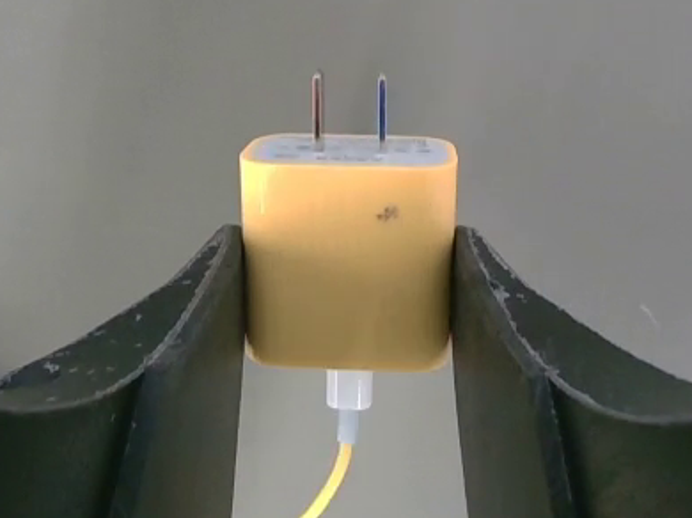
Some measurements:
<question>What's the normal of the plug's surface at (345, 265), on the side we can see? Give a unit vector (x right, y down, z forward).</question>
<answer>(-0.01, 0.34, -0.94)</answer>
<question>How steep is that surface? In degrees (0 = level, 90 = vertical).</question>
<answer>7°</answer>
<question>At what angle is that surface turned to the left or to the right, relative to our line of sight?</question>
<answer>To the left by 1°</answer>
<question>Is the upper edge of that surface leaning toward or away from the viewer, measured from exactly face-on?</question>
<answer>Toward the viewer</answer>
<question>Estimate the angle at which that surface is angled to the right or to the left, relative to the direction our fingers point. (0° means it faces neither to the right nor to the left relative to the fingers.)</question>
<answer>To the right by 1°</answer>
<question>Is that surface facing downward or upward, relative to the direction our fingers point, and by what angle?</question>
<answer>Upward by 39°</answer>
